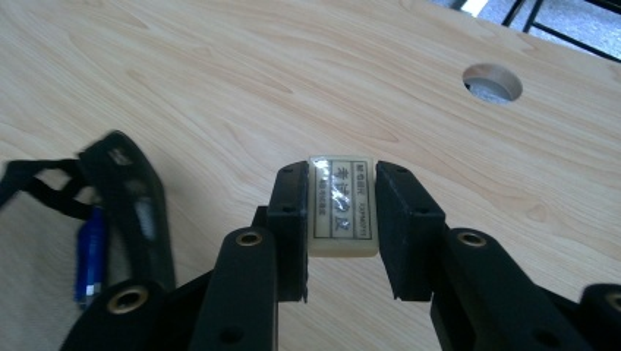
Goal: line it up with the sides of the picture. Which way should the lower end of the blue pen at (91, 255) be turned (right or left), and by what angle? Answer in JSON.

{"turn": "right", "degrees": 6}

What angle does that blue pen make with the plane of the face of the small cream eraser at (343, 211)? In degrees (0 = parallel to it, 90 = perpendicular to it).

3°

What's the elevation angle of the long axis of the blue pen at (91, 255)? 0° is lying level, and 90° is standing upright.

1°

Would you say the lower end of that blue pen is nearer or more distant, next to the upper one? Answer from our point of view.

nearer

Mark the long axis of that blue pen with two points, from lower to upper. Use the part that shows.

(86, 307) and (96, 206)

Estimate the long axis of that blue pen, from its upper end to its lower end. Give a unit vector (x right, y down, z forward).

x=0.24, y=0.84, z=-0.48

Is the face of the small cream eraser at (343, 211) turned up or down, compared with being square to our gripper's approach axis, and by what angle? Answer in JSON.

{"direction": "up", "degrees": 45}

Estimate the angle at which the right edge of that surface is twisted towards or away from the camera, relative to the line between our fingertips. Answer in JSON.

{"direction": "towards", "degrees": 1}

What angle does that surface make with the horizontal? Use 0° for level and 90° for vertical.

4°

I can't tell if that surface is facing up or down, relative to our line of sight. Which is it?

up

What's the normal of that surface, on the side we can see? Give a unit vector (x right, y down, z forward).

x=-0.01, y=-0.45, z=-0.89

